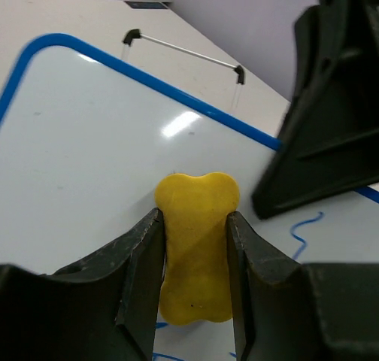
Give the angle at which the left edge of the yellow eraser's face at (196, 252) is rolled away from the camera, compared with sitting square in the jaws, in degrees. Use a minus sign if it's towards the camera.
-5

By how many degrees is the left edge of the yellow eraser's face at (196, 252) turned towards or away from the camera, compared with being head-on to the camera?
towards the camera by 2°

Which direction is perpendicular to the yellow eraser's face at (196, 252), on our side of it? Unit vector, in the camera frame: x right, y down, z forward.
x=0.01, y=0.00, z=-1.00

